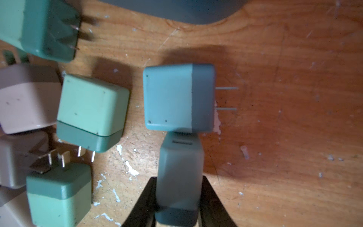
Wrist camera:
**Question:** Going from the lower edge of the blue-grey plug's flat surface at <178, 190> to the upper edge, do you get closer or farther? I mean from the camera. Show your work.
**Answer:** Normal (right, down, forward): x=0.02, y=0.11, z=-0.99
Result: Closer.

